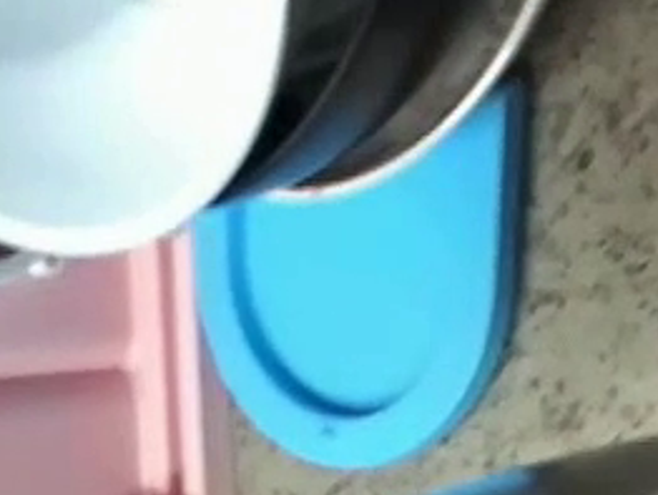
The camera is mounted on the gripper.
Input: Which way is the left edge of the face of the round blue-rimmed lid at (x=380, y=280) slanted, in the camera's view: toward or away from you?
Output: away
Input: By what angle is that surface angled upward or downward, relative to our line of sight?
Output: down by 6 degrees
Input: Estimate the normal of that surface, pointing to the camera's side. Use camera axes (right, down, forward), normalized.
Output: [-0.71, 0.07, -0.70]
